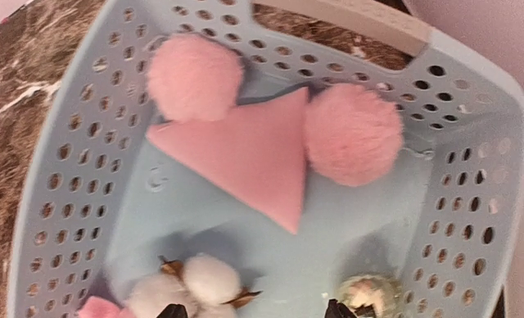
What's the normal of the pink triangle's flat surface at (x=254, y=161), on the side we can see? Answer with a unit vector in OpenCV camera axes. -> (-0.03, -0.07, -1.00)
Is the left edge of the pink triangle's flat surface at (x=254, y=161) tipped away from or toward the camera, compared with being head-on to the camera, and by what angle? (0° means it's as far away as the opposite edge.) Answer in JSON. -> {"direction": "away", "degrees": 3}
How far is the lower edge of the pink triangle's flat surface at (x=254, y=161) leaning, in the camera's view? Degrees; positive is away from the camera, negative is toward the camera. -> -4
